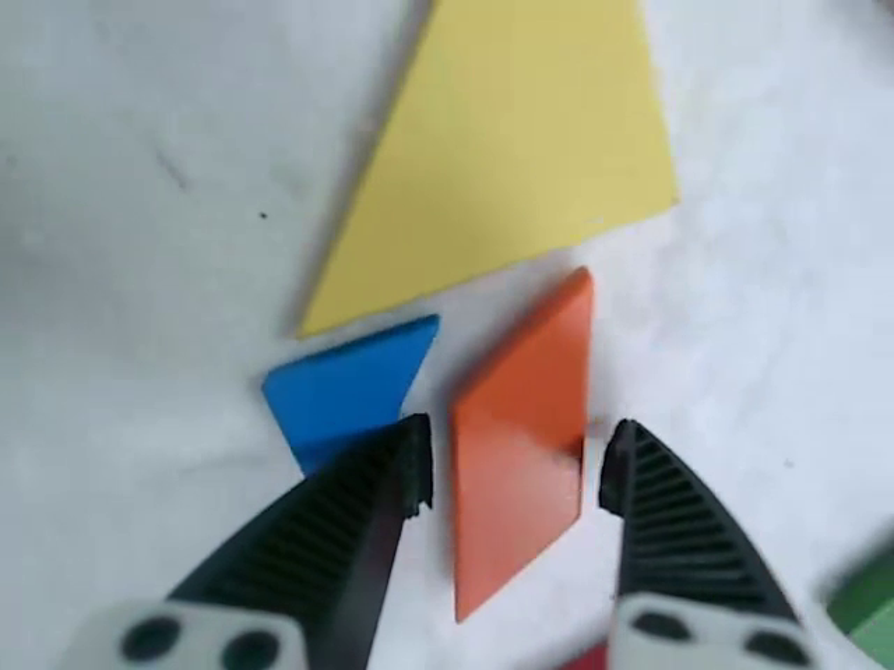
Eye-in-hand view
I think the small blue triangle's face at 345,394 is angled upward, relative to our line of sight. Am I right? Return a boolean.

false

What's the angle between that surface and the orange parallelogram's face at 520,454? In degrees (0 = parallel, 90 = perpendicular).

11°

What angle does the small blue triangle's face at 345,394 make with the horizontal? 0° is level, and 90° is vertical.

1°

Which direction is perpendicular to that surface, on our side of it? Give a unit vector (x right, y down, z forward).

(0.00, 0.34, -0.94)

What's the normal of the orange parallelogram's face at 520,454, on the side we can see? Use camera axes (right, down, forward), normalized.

(0.20, 0.35, -0.91)

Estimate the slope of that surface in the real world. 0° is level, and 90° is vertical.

12°

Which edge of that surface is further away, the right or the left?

the right edge

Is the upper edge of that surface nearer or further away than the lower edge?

nearer

